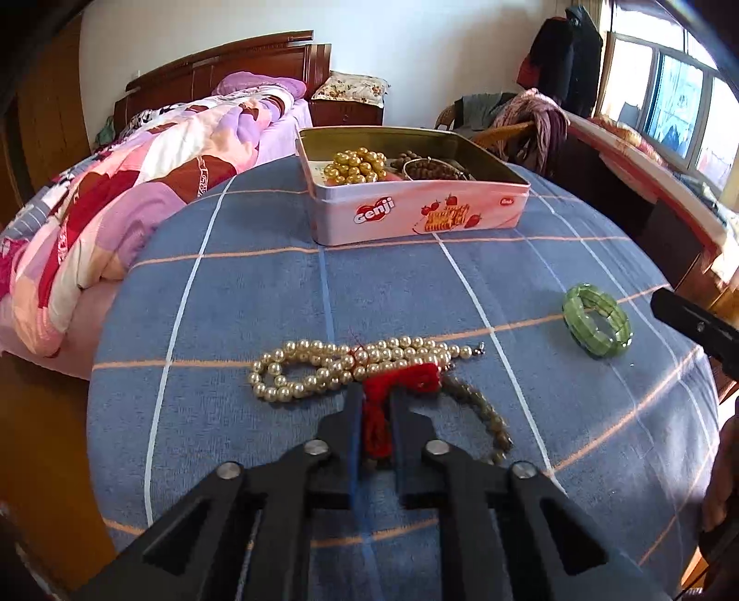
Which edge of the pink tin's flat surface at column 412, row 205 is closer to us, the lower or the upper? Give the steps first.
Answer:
Normal (right, down, forward): (0.31, 0.69, -0.65)
Result: upper
